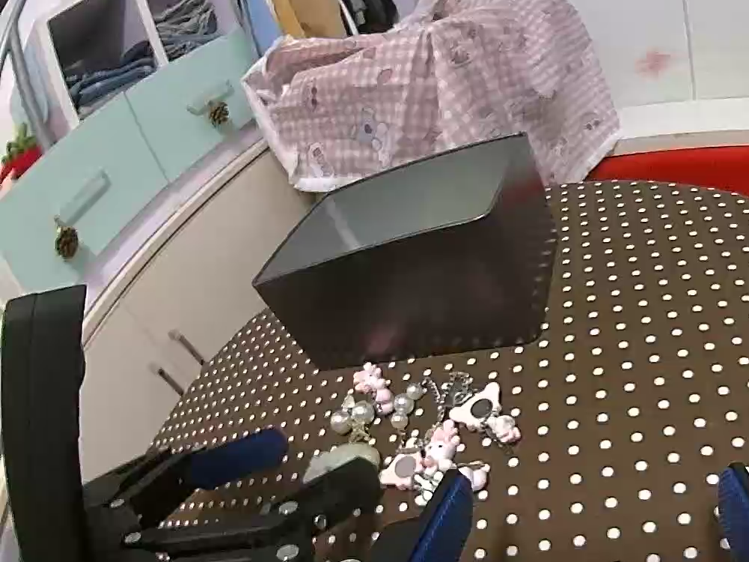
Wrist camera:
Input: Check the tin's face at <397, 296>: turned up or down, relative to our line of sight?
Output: down
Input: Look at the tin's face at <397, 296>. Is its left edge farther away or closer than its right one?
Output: farther away
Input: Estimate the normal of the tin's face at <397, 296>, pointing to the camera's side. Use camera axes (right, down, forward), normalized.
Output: [-0.36, 0.63, -0.69]
